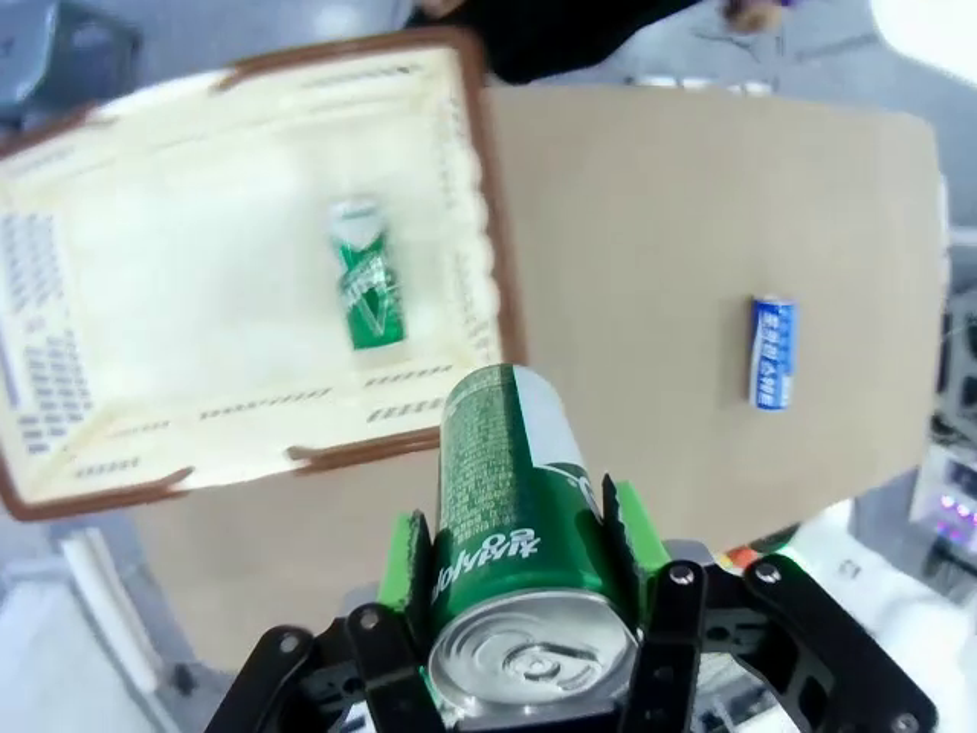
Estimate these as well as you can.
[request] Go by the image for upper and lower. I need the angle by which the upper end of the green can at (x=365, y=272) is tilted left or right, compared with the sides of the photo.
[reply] Left by 11°.
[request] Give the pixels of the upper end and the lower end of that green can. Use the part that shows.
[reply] (x=351, y=198) and (x=381, y=345)
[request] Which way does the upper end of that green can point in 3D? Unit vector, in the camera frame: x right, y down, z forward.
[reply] x=-0.16, y=-0.94, z=-0.30
